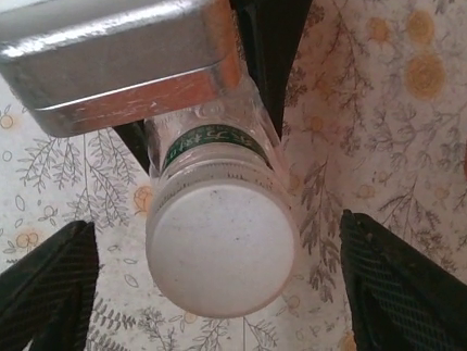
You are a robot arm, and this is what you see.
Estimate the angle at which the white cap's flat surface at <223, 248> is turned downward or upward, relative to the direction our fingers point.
up by 15°
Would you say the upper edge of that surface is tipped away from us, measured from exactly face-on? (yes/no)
no
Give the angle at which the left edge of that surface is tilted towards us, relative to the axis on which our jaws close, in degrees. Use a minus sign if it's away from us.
3
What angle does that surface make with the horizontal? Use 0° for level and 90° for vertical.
18°
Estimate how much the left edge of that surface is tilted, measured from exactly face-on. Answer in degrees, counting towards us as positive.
4
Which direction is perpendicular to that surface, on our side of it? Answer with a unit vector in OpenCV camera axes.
[0.09, 0.39, -0.92]
